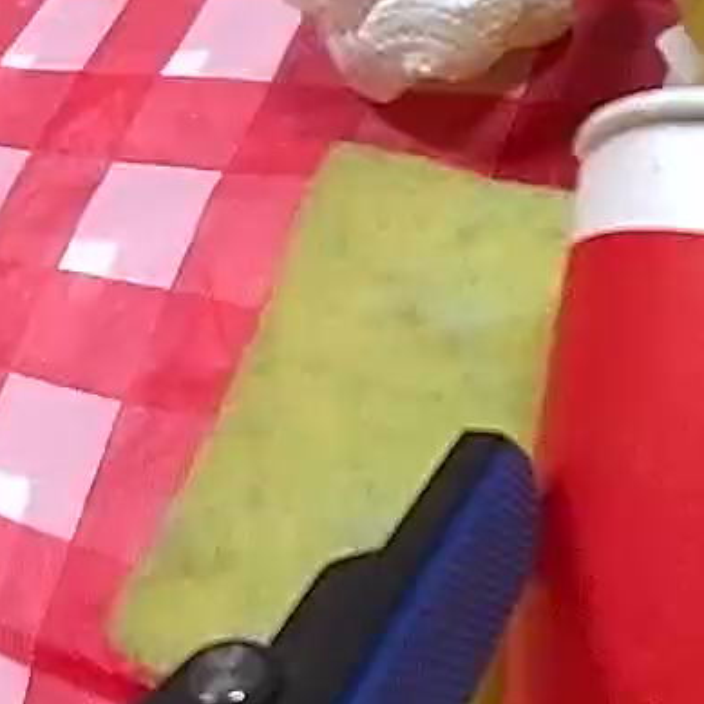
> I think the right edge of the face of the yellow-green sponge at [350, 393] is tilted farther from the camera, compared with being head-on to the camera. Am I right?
No.
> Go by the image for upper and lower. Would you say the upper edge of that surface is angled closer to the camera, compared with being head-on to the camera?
No.
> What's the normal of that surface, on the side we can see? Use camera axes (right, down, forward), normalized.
(-0.36, -0.47, -0.81)
